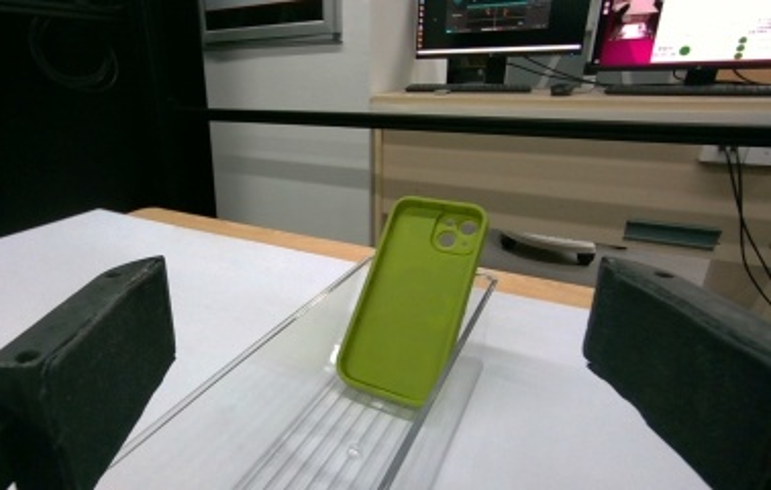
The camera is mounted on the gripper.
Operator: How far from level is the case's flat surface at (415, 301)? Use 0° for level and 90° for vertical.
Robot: 43°
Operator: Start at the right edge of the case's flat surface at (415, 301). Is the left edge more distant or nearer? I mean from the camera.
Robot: more distant
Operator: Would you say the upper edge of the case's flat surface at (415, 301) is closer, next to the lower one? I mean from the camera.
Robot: nope
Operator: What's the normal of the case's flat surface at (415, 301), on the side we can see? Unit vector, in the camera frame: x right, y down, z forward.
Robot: [-0.23, -0.46, -0.86]
